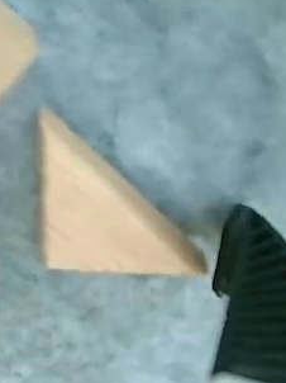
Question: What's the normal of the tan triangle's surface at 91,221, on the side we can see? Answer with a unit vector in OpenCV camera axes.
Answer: (0.11, 0.55, -0.83)

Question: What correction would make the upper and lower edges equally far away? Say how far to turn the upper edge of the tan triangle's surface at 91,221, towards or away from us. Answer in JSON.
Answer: {"turn": "away", "degrees": 36}

